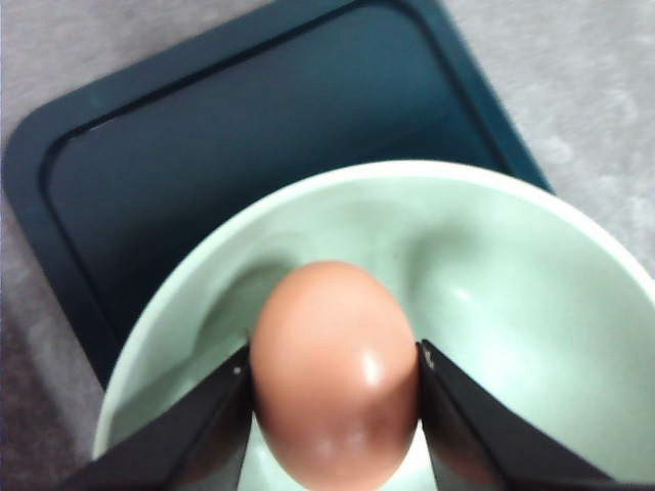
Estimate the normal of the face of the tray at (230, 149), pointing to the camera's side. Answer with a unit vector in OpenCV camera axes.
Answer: x=0.06, y=-0.11, z=-0.99
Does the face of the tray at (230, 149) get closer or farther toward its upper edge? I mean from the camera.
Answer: farther
